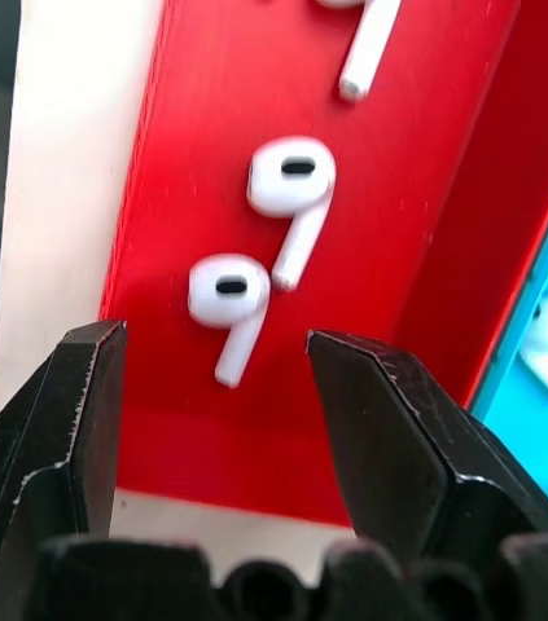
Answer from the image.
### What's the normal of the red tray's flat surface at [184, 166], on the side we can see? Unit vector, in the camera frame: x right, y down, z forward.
[0.23, 0.26, -0.94]

